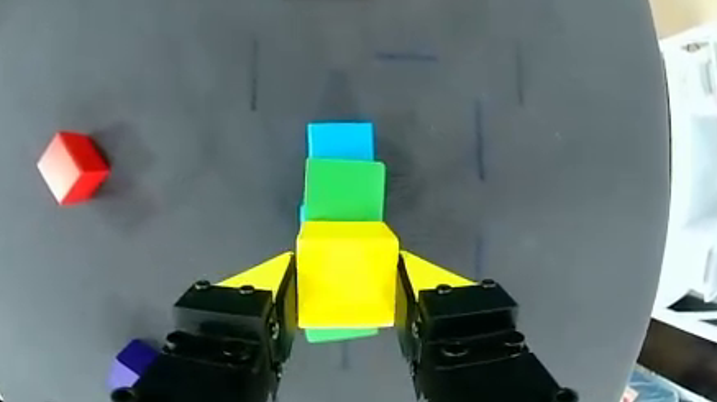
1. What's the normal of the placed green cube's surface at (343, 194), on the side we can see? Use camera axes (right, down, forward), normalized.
(0.09, 0.13, -0.99)
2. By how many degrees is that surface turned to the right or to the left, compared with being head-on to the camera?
3° right
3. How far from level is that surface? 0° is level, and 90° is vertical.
1°
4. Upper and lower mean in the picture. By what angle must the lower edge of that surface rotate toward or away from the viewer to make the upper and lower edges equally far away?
turn it 7° toward the viewer
